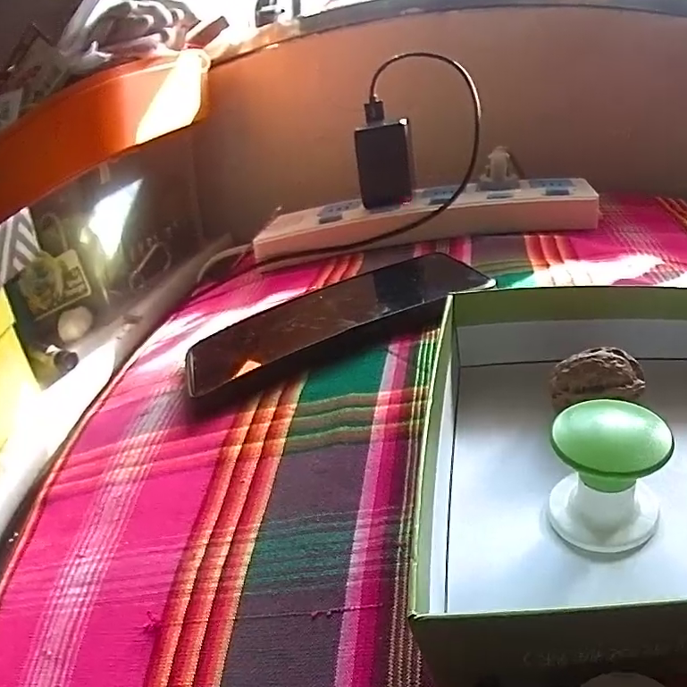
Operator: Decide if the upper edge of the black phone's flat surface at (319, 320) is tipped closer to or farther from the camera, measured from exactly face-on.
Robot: farther from the camera
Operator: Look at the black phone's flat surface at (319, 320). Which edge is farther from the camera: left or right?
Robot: the left edge
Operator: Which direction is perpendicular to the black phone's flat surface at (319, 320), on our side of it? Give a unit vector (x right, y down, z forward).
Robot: x=-0.23, y=-0.87, z=-0.43
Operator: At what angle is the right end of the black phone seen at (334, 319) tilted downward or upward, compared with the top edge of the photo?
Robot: upward by 21°
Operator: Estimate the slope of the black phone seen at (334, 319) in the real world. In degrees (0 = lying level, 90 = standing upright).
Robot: 0°
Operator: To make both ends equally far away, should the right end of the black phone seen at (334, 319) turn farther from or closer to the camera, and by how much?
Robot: turn it closer to the camera by 12°
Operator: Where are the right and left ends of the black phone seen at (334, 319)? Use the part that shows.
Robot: (490, 268) and (186, 387)
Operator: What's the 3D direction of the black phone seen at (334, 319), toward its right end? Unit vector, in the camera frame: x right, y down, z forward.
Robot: x=0.92, y=-0.34, z=0.20
